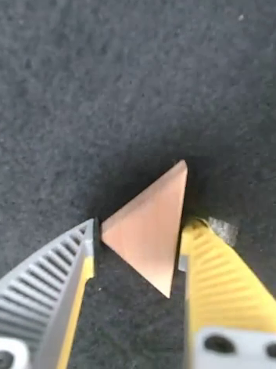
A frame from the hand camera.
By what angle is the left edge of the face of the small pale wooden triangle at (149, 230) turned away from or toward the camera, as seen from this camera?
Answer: 0°
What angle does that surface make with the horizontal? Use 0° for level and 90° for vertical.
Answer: 5°
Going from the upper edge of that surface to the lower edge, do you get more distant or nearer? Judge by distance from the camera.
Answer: more distant
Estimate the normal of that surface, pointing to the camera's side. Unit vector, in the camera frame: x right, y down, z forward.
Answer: x=-0.02, y=0.45, z=-0.89
